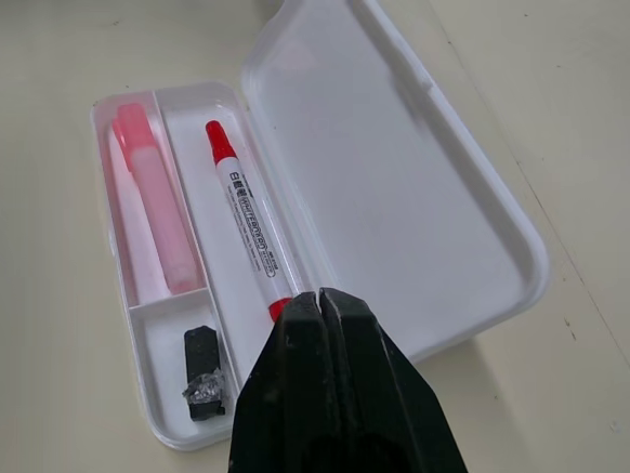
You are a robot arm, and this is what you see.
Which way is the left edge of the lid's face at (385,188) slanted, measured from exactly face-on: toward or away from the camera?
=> Away.
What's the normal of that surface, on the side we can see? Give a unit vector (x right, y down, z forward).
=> [-0.74, 0.03, -0.67]
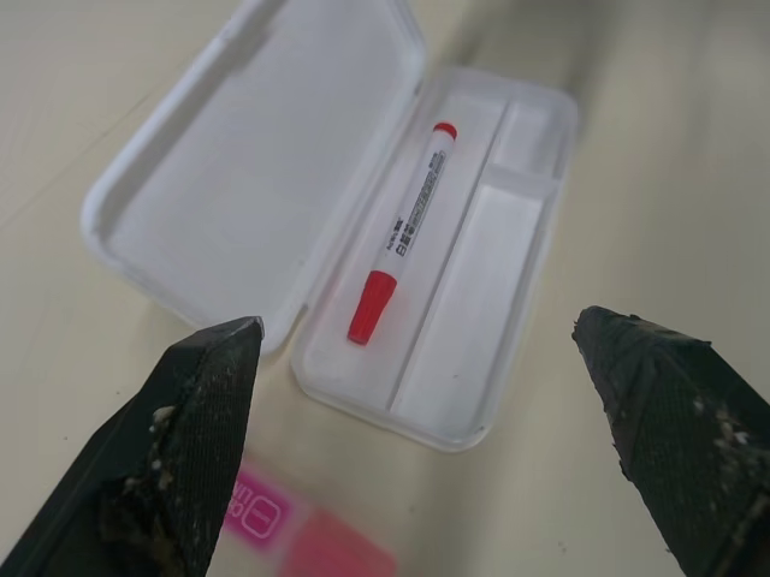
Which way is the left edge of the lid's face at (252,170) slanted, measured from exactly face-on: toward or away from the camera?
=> Toward.
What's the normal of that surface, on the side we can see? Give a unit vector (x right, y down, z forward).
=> [0.82, 0.11, -0.56]
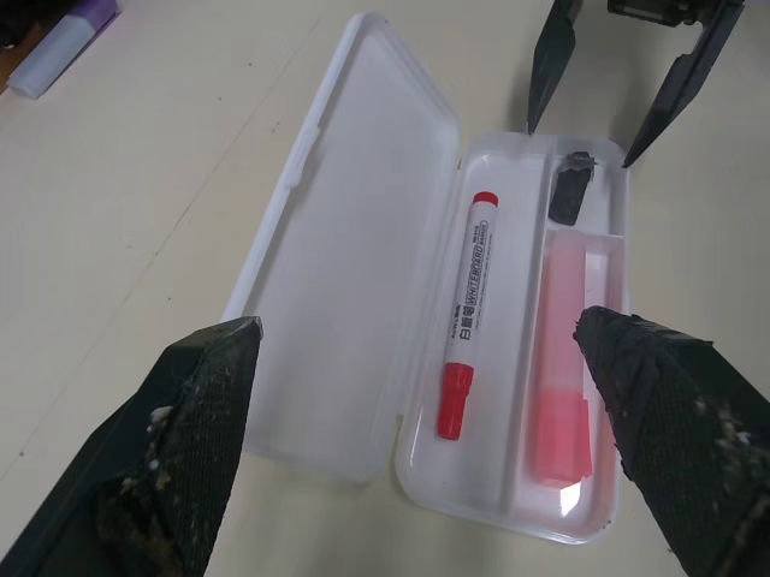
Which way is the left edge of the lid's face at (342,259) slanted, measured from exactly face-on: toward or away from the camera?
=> Toward.
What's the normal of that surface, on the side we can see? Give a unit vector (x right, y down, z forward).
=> [0.80, -0.06, -0.59]
